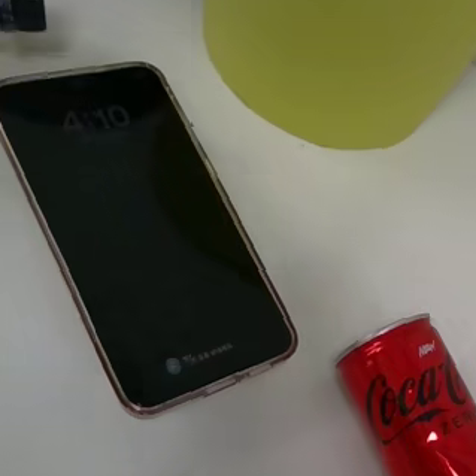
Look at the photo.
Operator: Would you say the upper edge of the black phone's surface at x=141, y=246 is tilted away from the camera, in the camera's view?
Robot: Yes
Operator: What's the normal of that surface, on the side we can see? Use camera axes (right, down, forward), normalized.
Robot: [0.19, -0.51, -0.84]
